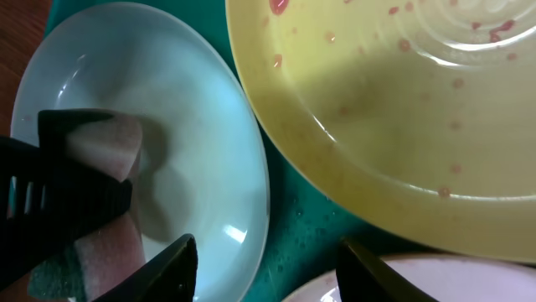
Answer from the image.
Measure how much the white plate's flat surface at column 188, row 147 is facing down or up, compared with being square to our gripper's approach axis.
18 degrees up
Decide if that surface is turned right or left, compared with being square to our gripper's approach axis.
Left
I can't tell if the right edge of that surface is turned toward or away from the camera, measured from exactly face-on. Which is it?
Toward
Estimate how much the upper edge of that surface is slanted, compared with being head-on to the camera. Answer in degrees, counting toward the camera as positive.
7
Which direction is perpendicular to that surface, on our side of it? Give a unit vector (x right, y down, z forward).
[-0.36, 0.11, -0.93]
